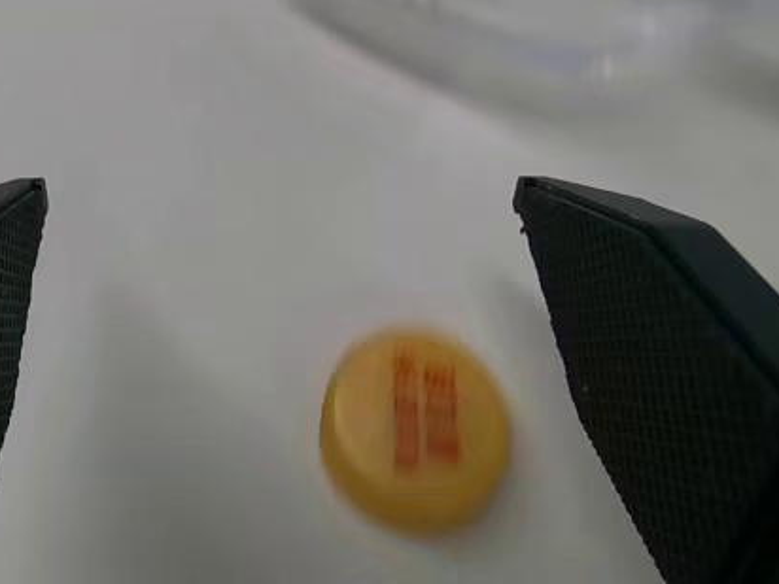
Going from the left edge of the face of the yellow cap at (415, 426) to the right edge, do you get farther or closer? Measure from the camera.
farther
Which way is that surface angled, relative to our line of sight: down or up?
up
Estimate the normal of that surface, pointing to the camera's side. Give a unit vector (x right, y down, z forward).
(0.22, -0.39, -0.89)
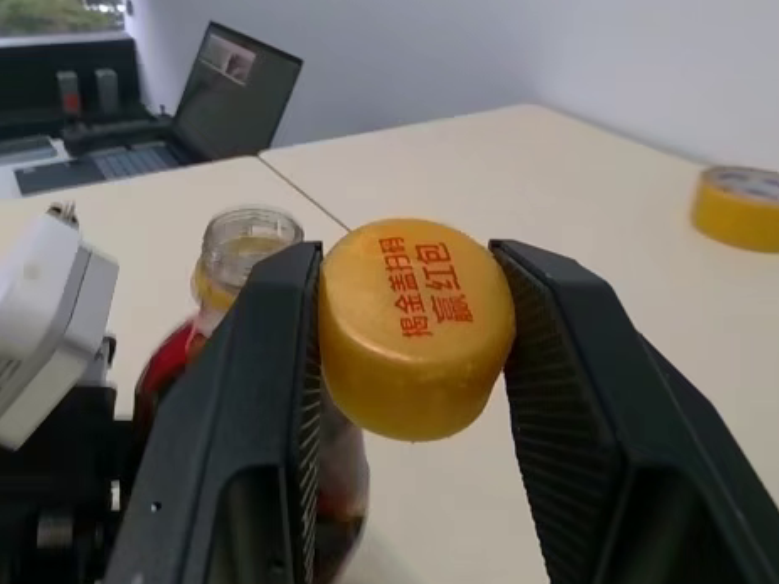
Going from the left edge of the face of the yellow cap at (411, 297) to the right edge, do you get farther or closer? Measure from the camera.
farther
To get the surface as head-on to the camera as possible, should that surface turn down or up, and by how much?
turn it 46° down
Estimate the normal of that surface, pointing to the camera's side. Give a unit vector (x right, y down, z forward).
(0.11, -0.71, -0.69)
